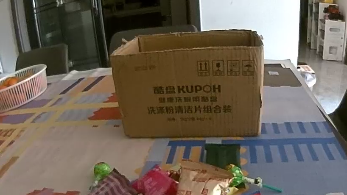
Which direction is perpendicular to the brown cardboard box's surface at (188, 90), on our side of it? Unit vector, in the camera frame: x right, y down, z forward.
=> [-0.20, 0.43, -0.88]
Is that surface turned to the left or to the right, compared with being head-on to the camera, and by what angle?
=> 9 degrees to the left
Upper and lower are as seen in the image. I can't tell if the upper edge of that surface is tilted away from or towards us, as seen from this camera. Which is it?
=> Towards us
